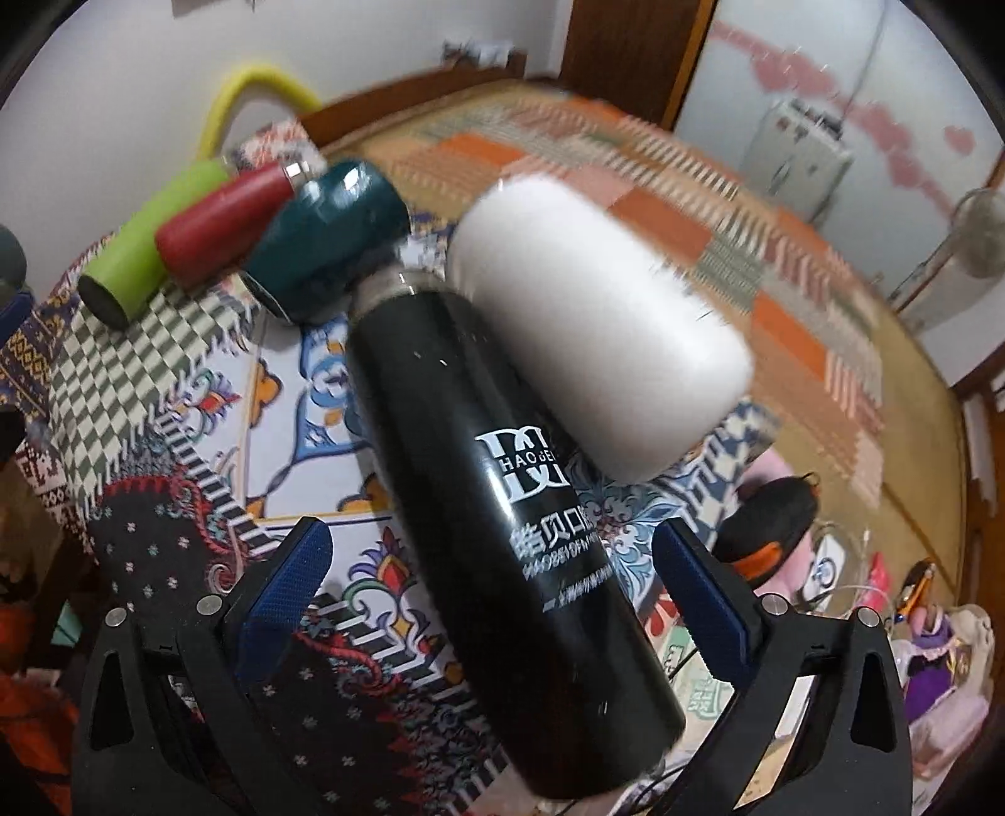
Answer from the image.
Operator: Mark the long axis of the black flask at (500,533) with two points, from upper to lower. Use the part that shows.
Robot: (387,268) and (625,783)
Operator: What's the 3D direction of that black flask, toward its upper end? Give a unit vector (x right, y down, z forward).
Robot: x=-0.42, y=-0.83, z=0.37
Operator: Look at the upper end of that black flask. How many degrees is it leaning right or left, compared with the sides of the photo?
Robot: 25 degrees left
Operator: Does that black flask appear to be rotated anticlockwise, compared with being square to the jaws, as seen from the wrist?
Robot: yes
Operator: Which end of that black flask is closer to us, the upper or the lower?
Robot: lower
